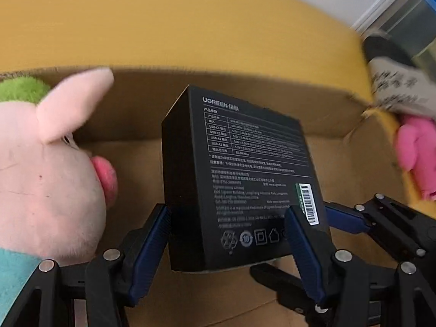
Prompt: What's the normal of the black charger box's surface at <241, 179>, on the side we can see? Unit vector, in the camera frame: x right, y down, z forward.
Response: [0.53, -0.33, -0.78]

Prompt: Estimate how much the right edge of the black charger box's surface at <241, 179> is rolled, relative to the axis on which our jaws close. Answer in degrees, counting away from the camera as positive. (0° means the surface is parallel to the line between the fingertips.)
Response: 33

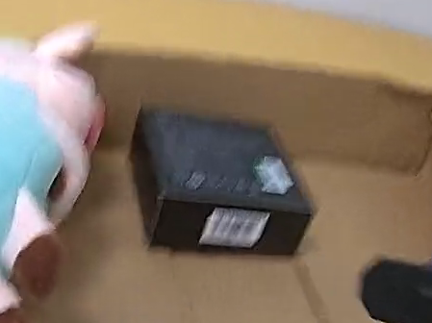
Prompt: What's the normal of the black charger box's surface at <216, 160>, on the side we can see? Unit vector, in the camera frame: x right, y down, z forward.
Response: [0.28, -0.81, -0.52]

